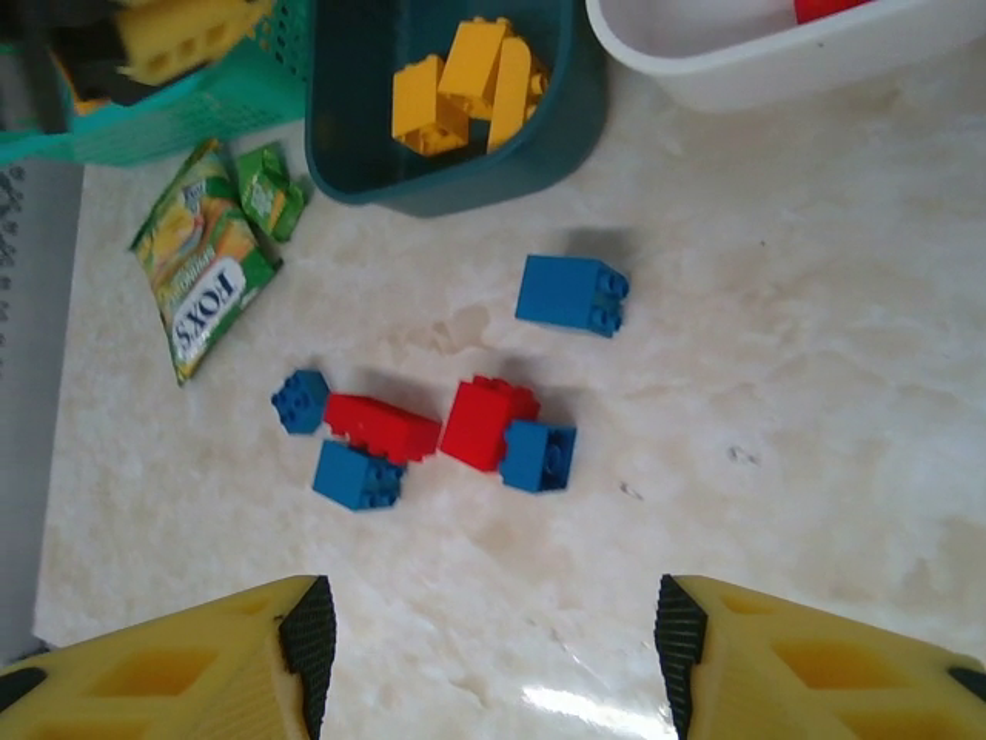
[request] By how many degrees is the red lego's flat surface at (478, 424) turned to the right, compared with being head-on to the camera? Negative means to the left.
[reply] -35
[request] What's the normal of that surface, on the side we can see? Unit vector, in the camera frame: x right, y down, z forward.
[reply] [-0.55, -0.11, -0.83]
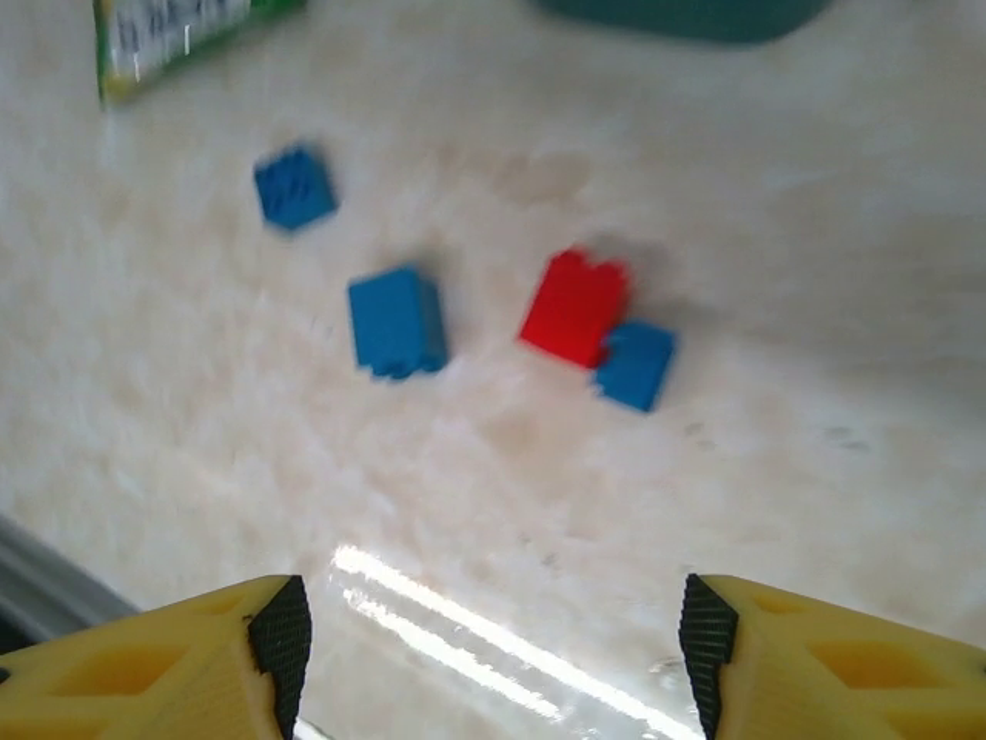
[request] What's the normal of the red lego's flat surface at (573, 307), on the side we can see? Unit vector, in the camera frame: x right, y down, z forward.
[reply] [-0.29, -0.09, -0.95]
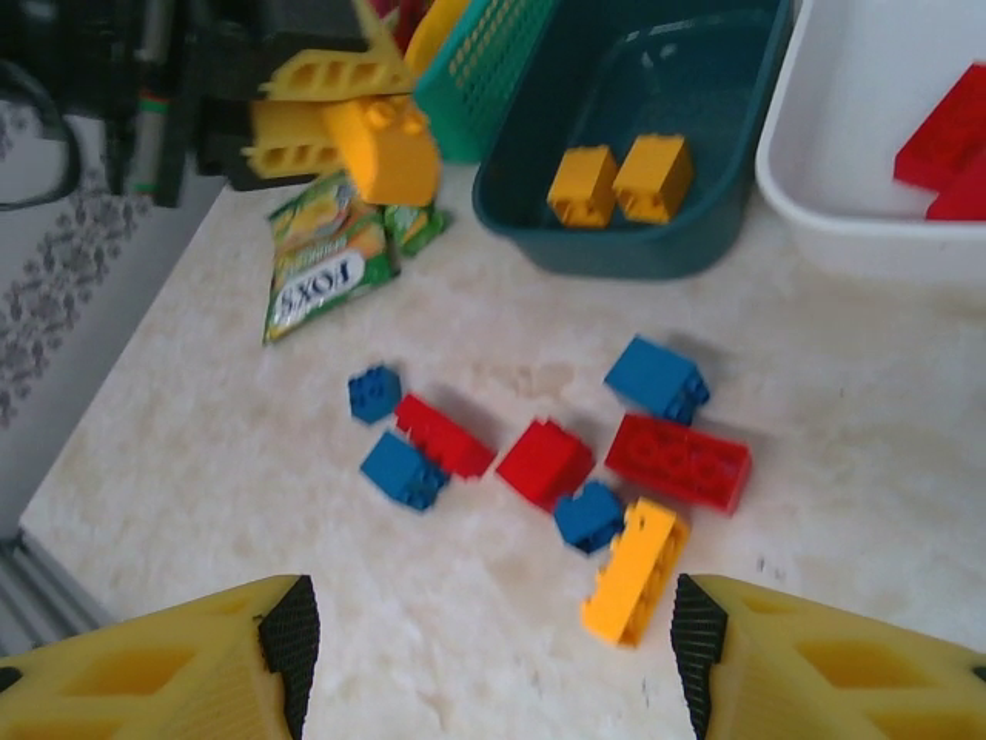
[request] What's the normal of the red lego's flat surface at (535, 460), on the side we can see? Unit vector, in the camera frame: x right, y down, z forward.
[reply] [-0.47, -0.43, -0.77]
